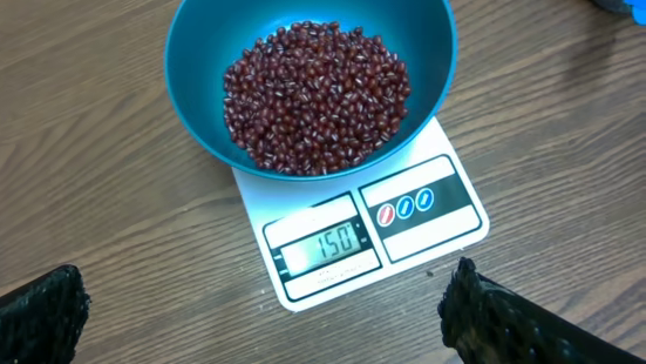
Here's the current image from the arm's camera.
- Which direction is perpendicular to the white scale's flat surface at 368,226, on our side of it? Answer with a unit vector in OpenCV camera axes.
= x=0.01, y=-0.15, z=-0.99
